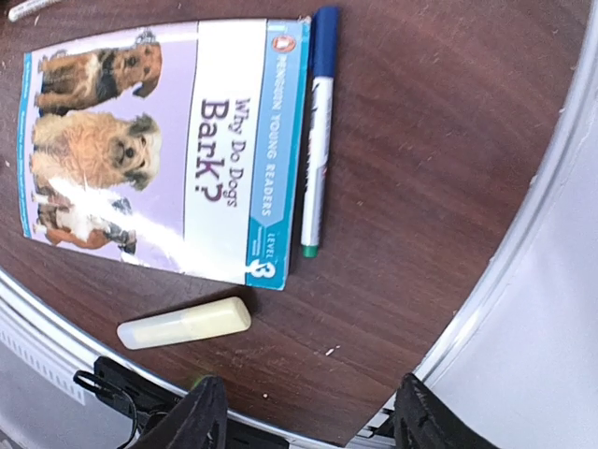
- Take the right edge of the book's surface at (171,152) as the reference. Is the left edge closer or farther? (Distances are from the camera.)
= farther
